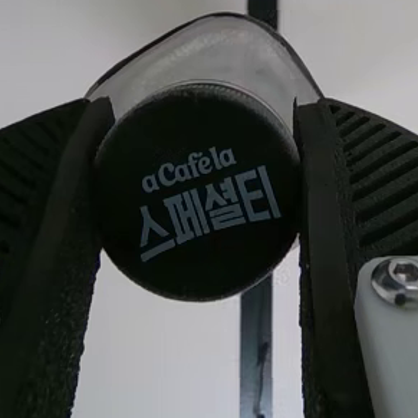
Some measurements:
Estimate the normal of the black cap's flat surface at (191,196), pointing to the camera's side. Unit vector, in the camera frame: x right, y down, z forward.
[-0.11, 0.38, -0.92]
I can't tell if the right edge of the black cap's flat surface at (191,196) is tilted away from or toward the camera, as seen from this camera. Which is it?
toward the camera
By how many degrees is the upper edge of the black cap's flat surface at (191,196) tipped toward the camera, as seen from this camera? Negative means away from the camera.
22
